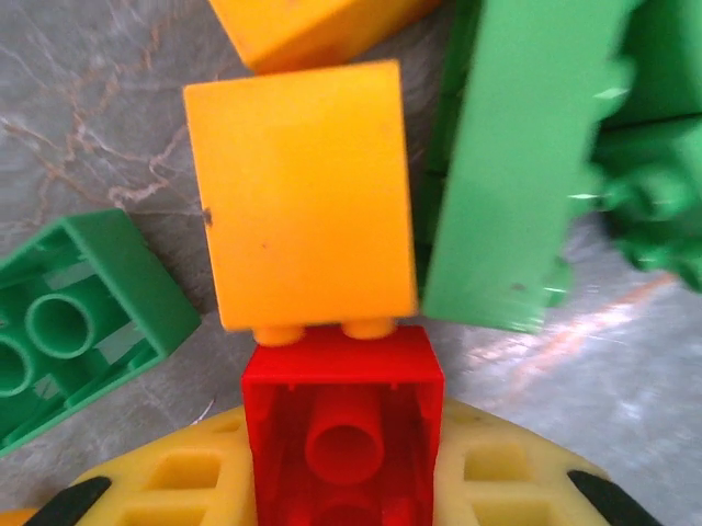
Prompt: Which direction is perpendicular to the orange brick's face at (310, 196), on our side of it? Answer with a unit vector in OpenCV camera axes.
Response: (-0.04, 0.23, -0.97)

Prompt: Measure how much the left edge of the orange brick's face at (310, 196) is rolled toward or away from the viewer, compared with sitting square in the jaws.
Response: Away from the viewer by 2°.

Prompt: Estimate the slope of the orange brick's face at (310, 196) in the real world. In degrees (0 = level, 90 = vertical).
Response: 1°.

